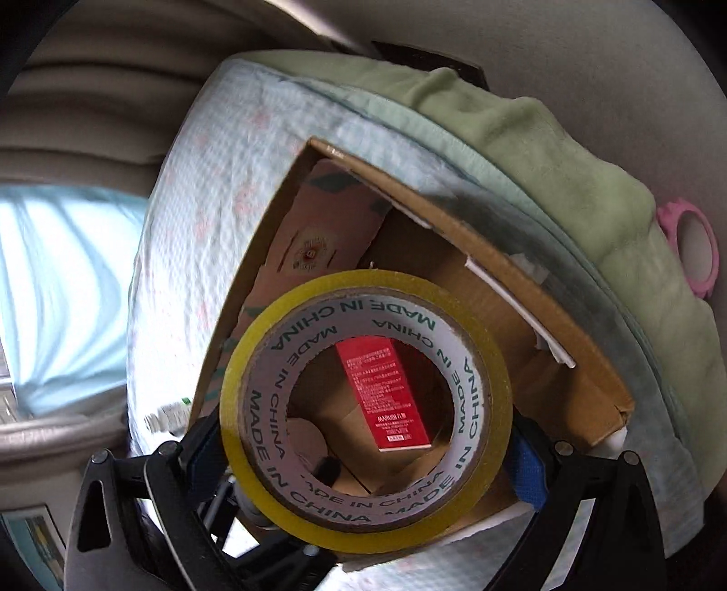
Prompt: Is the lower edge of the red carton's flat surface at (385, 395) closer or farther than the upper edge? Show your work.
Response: Normal (right, down, forward): x=-0.51, y=0.12, z=-0.85
Result: farther

